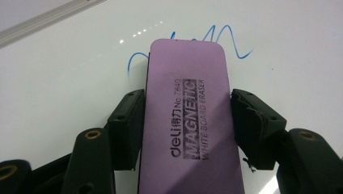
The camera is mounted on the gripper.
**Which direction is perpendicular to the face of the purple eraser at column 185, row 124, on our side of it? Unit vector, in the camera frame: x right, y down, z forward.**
(0.04, -0.43, -0.90)

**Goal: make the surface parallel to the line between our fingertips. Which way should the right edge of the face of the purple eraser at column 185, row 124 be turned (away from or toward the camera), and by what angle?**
turn it toward the camera by 2°

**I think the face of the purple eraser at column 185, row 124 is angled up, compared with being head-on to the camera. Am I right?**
yes

